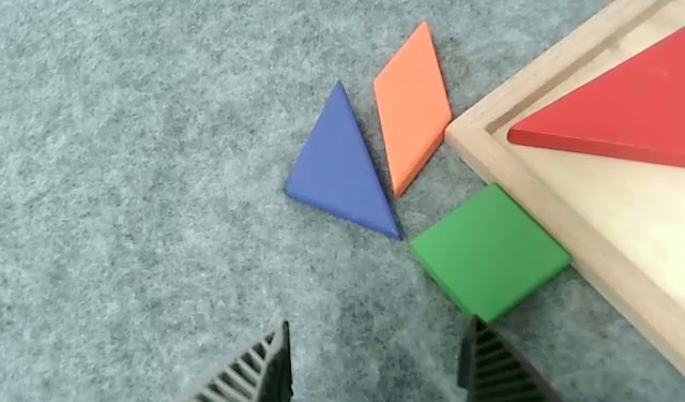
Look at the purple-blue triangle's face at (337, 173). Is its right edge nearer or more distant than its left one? nearer
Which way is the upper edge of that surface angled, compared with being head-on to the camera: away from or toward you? away
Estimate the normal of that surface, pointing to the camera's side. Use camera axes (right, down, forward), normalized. x=-0.24, y=-0.40, z=-0.88
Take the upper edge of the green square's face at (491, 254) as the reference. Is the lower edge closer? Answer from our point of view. yes
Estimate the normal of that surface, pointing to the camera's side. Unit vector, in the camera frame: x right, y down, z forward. x=-0.17, y=-0.46, z=-0.87
